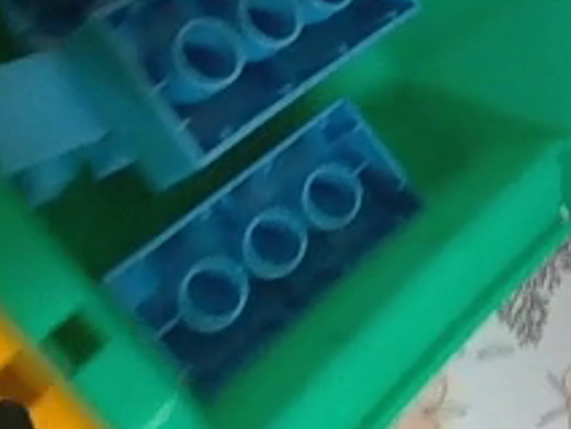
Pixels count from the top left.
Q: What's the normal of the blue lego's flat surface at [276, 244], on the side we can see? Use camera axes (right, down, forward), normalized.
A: [0.30, -0.17, -0.94]
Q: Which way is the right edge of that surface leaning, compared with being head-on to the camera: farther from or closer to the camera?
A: Farther from the camera.
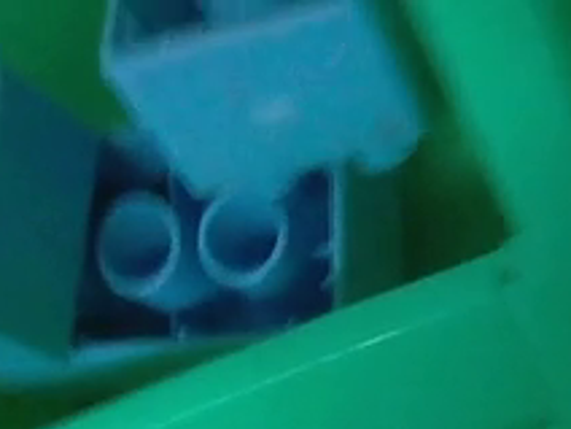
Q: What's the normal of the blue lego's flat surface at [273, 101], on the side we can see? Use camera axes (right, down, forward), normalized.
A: [-0.03, 0.74, -0.68]
